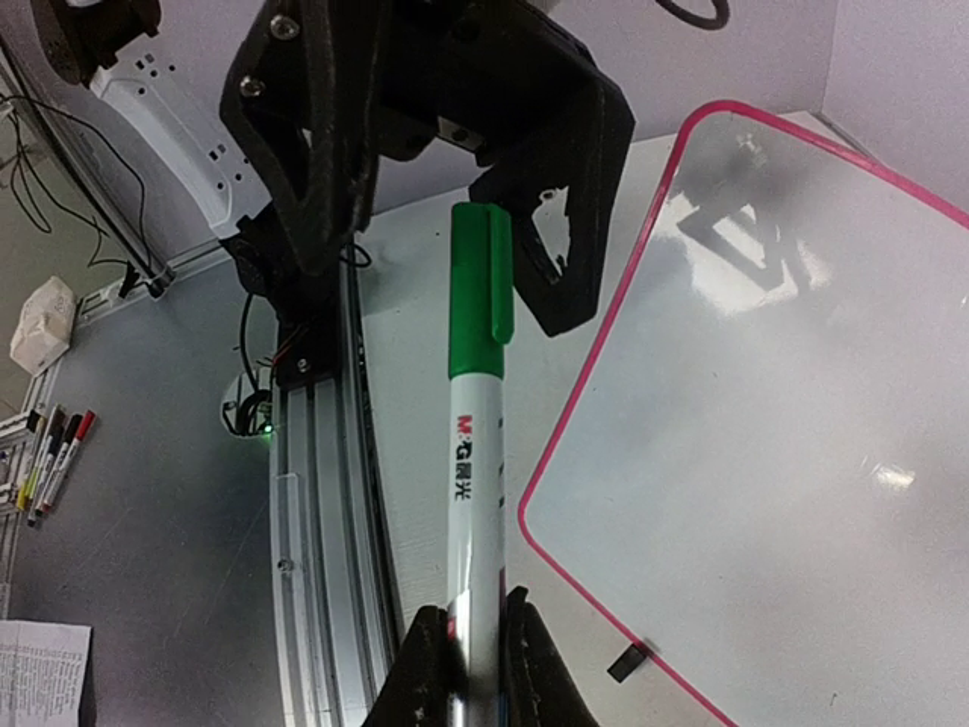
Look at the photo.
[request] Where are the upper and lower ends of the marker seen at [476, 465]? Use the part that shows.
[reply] [480, 203] and [471, 726]
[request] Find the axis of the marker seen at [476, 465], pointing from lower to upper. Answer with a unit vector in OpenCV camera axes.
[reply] (0.01, -0.93, 0.37)
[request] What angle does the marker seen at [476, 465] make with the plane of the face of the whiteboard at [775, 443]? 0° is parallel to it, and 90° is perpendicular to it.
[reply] 25 degrees
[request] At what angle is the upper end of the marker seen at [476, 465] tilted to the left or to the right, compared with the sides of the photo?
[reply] to the right by 1 degree
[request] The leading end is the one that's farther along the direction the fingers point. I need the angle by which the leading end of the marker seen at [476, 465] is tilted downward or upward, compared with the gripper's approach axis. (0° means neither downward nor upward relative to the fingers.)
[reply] upward by 42 degrees
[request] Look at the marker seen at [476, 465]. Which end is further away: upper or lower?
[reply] the upper end
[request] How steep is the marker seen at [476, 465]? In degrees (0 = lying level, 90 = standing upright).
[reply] 14 degrees
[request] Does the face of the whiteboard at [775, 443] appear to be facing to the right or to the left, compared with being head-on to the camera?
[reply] to the left
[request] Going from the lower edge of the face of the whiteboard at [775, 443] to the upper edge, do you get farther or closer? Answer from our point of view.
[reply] closer
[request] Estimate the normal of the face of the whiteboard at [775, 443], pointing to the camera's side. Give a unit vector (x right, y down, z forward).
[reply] (-0.71, 0.18, -0.69)
